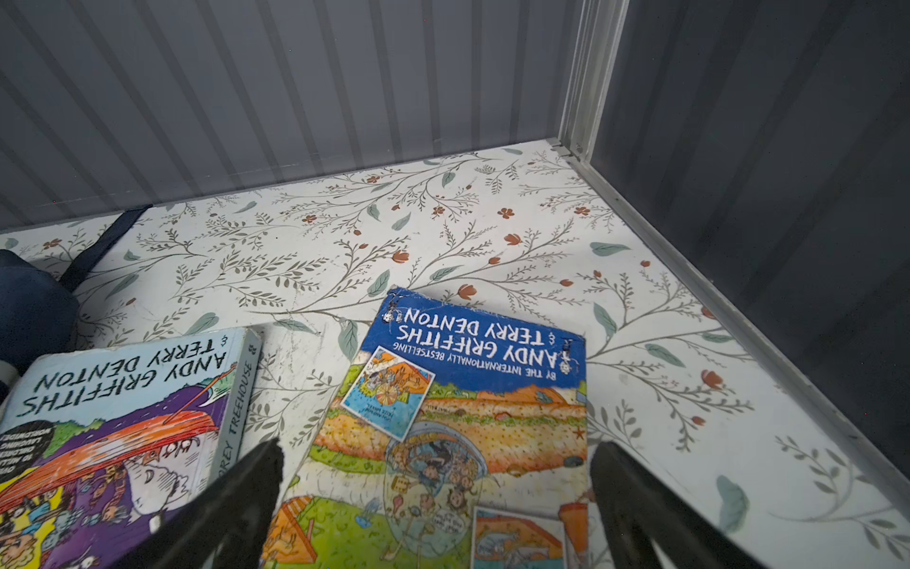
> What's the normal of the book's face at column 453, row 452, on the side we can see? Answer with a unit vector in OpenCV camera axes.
x=0.04, y=-0.67, z=-0.74
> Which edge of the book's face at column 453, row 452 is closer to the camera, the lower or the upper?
Lower
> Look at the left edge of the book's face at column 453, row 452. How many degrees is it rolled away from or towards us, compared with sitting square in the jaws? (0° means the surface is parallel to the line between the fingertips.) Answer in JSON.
{"direction": "none", "degrees": 0}
